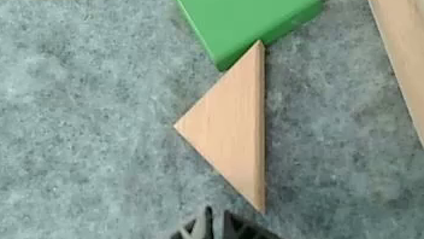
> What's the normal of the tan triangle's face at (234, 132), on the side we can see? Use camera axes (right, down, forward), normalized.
[-0.20, -0.28, -0.94]
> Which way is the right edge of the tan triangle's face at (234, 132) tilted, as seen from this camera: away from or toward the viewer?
Toward.
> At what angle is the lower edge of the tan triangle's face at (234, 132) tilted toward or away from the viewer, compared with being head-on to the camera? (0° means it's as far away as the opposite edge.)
15 deg toward.
